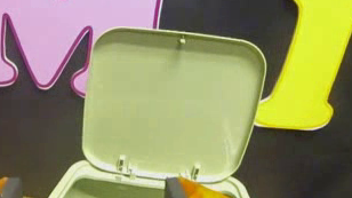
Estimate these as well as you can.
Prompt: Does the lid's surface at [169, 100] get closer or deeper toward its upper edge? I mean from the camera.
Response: Closer

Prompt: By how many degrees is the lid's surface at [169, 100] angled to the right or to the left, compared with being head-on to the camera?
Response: 3° left

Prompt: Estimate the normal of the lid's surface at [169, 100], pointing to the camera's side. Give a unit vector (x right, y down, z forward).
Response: [-0.03, 0.35, -0.94]

